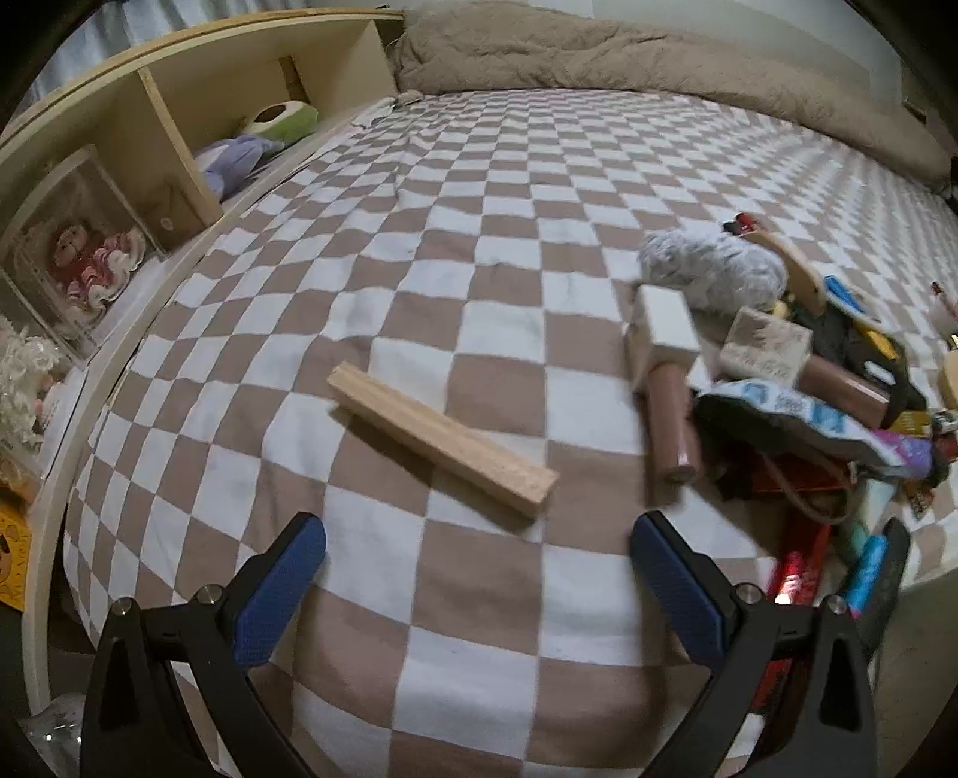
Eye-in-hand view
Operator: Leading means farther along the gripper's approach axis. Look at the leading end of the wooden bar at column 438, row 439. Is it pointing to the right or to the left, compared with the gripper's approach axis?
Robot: To the left.
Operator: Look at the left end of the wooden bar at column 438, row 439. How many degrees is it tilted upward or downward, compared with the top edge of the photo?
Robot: Upward by 30 deg.
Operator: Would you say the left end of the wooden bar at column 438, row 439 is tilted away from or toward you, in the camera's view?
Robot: Away from me.
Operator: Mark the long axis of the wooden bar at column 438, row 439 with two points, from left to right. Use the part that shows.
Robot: column 329, row 375 and column 549, row 501
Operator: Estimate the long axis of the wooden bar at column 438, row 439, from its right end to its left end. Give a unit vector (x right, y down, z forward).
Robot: (-0.82, -0.39, 0.41)
